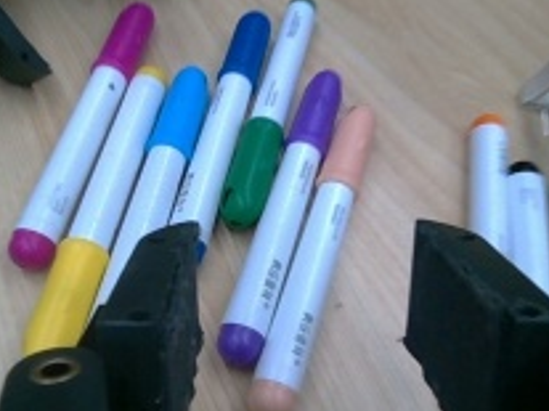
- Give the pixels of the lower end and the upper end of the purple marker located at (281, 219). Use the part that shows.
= (232, 365) and (331, 72)
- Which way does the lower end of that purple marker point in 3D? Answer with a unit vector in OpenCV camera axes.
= x=-0.27, y=0.78, z=-0.56
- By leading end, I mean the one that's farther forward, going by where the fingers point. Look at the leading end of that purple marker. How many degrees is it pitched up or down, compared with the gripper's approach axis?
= up by 39°
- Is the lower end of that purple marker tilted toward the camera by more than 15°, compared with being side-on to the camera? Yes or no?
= yes
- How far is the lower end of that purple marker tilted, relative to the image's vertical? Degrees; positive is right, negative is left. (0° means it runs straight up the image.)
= -18
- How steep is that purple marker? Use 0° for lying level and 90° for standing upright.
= 1°
